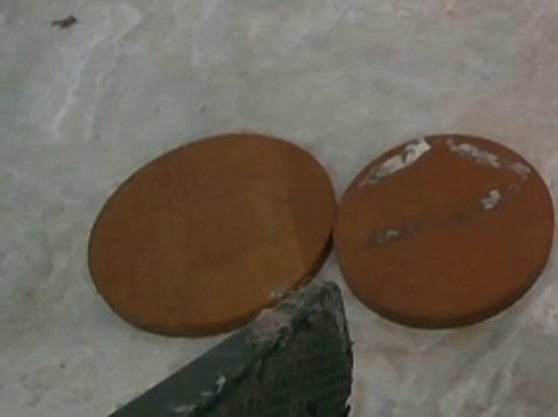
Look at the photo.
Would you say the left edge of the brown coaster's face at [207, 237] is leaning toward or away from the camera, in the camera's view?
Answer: away
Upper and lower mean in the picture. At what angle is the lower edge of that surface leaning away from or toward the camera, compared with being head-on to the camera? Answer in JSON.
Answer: {"direction": "toward", "degrees": 34}
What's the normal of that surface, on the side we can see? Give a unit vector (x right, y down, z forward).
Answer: x=-0.19, y=-0.57, z=-0.80
